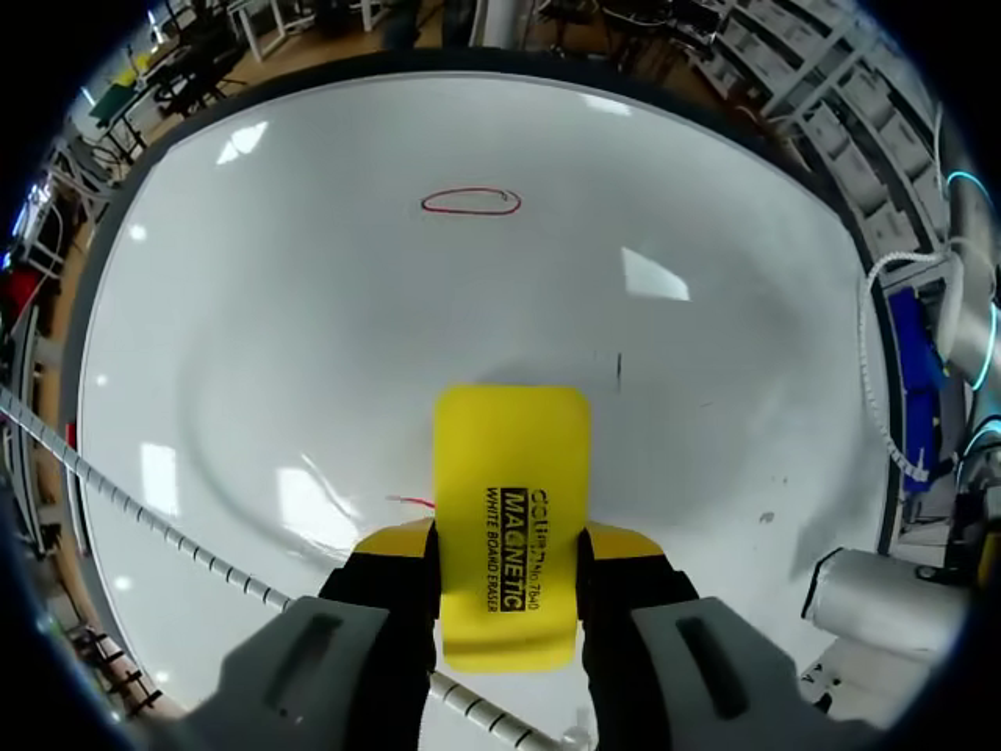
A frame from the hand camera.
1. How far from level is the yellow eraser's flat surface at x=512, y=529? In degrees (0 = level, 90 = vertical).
4 degrees
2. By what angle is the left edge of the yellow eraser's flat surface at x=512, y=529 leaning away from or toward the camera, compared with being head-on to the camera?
toward by 4 degrees
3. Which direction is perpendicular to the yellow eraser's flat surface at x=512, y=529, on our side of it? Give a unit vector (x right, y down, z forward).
x=0.03, y=-0.18, z=-0.98
